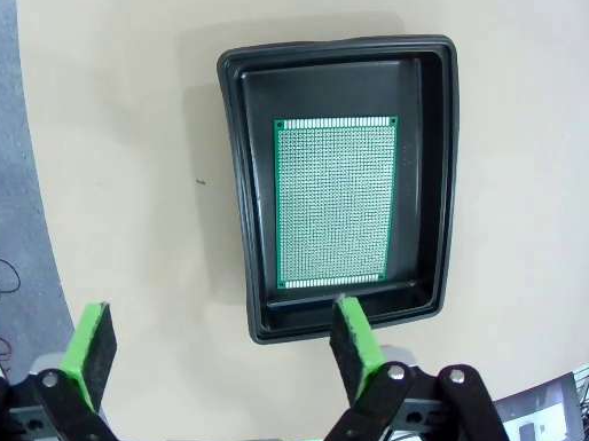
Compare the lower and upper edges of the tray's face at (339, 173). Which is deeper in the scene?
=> The lower edge
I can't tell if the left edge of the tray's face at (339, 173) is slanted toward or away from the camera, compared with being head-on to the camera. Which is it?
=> Toward the camera
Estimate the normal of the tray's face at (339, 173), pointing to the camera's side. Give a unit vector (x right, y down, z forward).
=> (0.14, 0.40, -0.91)
